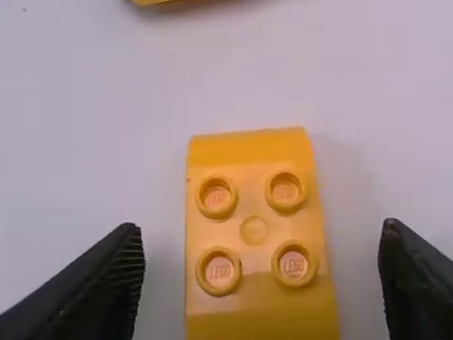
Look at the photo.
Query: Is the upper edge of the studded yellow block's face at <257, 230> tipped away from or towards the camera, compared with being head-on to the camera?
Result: Away from the camera.
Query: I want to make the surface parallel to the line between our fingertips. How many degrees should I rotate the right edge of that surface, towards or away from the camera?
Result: Turn it 2° away from the camera.
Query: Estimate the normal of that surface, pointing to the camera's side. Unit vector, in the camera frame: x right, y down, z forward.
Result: x=-0.12, y=-0.29, z=-0.95
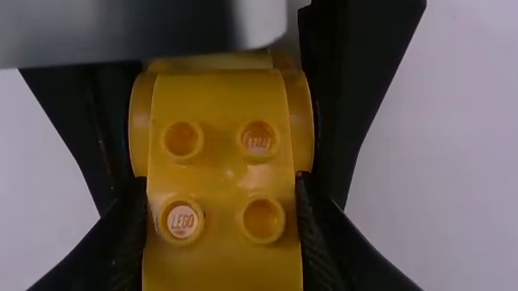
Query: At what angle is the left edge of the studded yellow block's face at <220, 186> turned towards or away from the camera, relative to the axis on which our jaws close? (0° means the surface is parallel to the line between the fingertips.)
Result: 0°.
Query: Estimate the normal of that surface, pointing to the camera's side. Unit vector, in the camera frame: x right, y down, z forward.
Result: x=0.08, y=-0.13, z=-0.99
